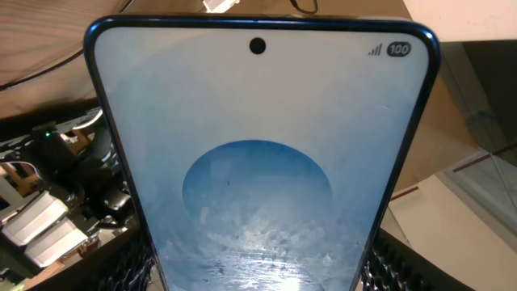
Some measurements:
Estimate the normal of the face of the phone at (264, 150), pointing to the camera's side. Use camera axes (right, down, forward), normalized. (-0.05, 0.48, -0.88)
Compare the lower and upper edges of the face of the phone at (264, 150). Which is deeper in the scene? lower
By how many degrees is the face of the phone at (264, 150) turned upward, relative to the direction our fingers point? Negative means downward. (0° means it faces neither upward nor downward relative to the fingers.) -3
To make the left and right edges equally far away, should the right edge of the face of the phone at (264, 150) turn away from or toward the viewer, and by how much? turn it away from the viewer by 2°
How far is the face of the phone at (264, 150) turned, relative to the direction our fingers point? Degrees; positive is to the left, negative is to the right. 2
